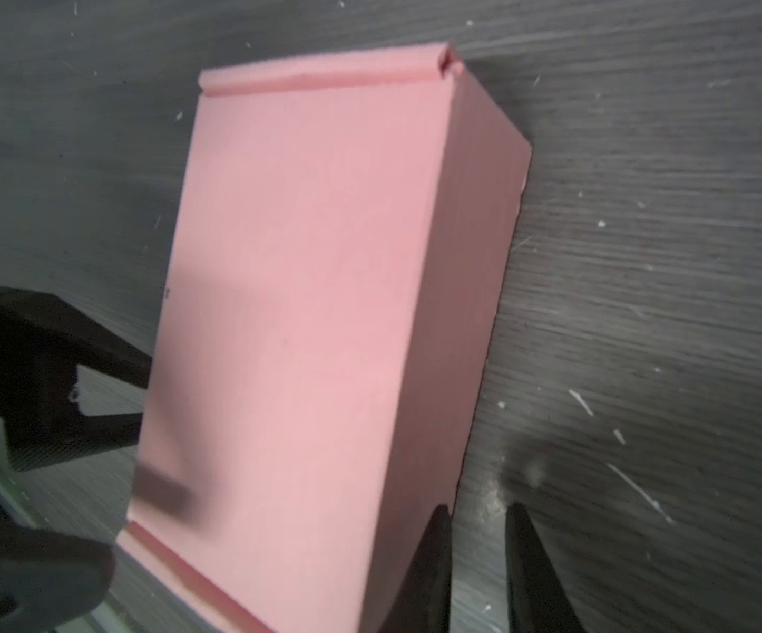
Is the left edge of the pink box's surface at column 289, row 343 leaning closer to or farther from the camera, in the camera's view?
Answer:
farther
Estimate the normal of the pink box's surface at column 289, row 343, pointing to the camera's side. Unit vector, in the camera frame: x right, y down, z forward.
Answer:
(-0.62, -0.08, -0.78)
